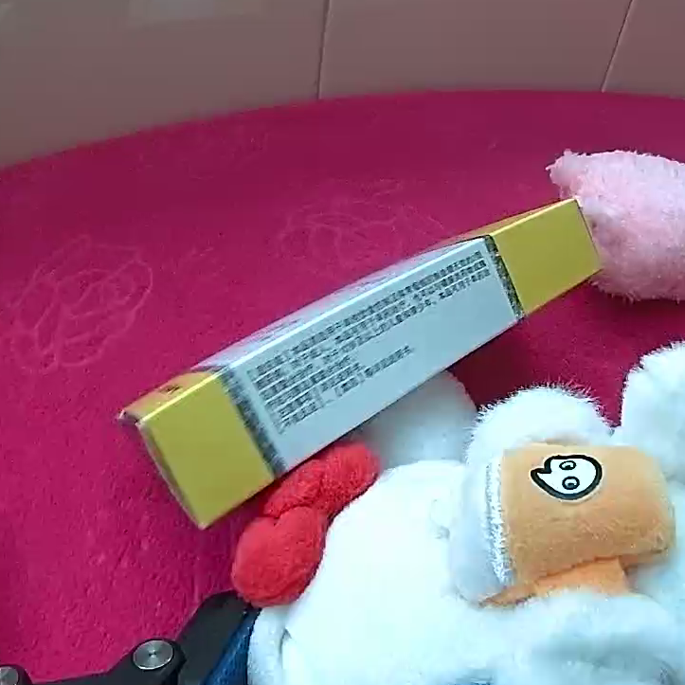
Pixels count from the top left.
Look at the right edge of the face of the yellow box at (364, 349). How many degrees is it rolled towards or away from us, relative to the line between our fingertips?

away by 39°

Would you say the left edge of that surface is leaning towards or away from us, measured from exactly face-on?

towards

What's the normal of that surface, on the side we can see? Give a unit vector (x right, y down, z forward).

[0.40, -0.14, -0.91]

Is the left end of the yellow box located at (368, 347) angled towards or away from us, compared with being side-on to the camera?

towards

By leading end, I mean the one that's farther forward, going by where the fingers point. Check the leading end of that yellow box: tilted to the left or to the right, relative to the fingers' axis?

right

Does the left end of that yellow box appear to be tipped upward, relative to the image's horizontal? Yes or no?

no

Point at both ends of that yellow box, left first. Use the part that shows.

(155, 480) and (590, 225)

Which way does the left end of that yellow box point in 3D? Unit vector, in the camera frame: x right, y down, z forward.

[-0.79, 0.45, -0.42]

